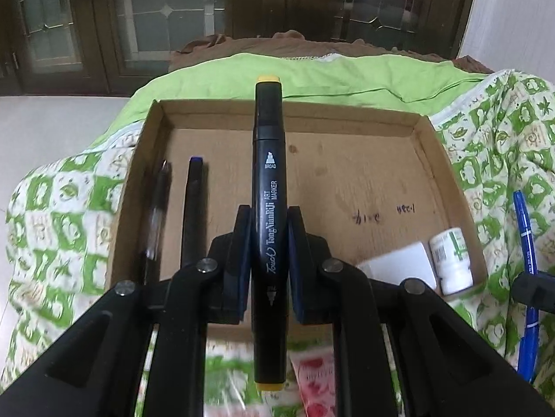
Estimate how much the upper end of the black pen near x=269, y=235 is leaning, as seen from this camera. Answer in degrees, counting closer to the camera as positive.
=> -6
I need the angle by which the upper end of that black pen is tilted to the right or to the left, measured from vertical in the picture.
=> 0 deg
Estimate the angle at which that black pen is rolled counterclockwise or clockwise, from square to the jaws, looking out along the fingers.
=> 0 deg
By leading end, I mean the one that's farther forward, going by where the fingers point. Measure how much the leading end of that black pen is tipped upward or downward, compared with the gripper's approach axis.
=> 50 deg up
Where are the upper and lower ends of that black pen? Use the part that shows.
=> x=269, y=77 and x=269, y=390
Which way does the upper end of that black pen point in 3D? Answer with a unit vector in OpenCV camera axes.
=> (-0.01, -0.98, 0.18)
